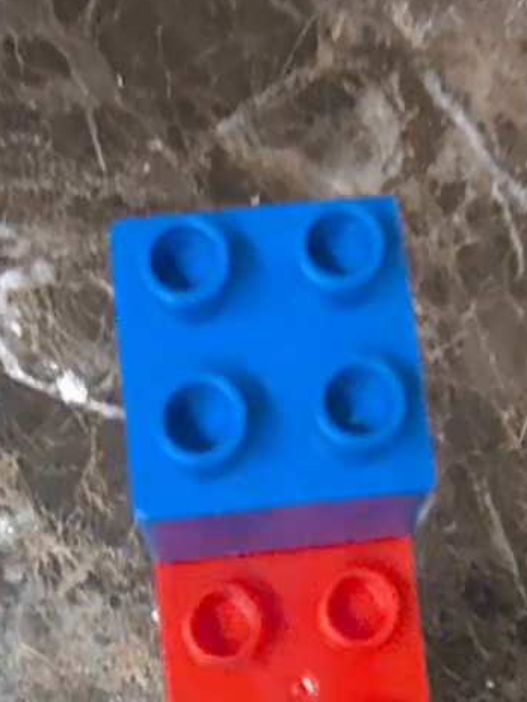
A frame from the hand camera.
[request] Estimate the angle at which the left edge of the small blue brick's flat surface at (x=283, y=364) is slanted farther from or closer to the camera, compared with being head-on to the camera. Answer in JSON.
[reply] {"direction": "closer", "degrees": 2}
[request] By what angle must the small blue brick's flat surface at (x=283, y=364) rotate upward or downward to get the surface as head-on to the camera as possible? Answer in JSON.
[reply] {"turn": "down", "degrees": 20}
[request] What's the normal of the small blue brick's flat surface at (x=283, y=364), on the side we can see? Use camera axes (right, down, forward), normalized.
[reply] x=0.01, y=-0.35, z=-0.94
